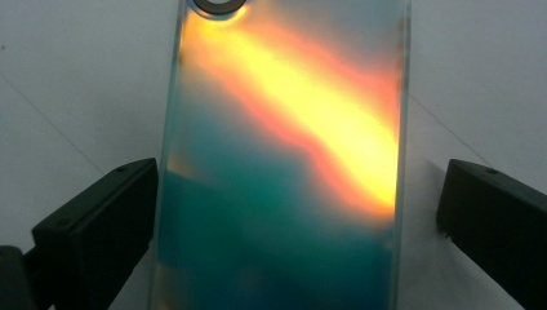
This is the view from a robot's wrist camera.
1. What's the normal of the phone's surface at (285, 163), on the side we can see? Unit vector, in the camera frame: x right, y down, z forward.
x=0.00, y=-0.09, z=-1.00
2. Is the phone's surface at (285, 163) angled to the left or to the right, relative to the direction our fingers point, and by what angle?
left by 1°
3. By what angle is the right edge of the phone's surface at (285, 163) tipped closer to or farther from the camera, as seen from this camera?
farther by 2°
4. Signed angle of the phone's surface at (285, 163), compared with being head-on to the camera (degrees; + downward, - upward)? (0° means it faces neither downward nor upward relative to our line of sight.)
-3
